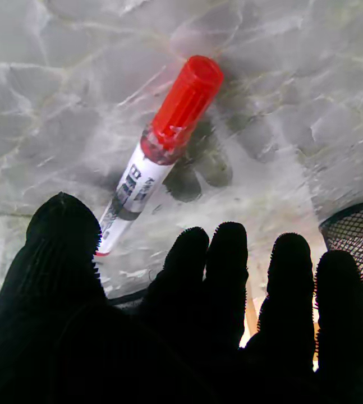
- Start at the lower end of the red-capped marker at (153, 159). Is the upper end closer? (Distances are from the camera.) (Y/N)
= Y
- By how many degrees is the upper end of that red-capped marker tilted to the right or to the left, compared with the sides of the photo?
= To the right by 31 degrees.
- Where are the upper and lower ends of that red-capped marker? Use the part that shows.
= (213, 60) and (96, 254)
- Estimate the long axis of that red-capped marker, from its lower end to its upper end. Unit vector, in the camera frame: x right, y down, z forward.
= (0.41, -0.47, -0.78)
